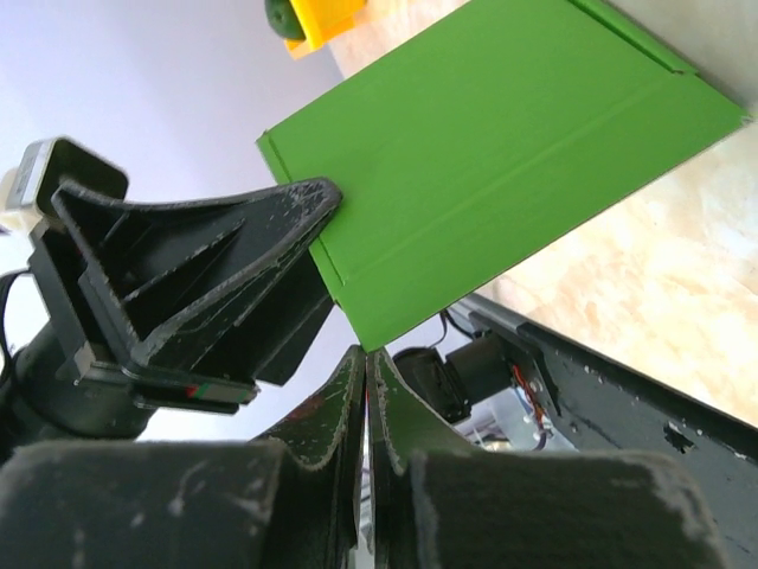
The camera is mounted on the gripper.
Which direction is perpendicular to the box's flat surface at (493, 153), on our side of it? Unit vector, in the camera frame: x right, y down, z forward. (-0.31, -0.38, -0.87)
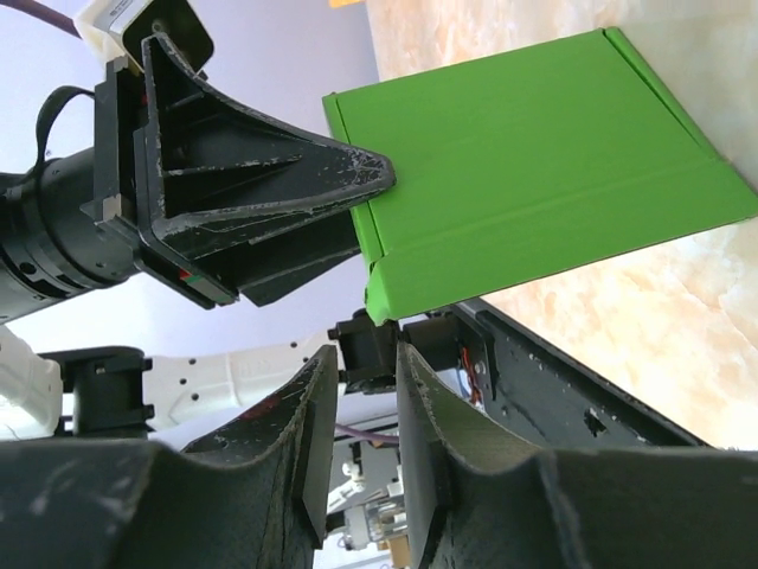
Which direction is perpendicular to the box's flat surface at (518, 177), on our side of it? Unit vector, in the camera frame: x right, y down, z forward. (-0.09, -0.44, -0.89)
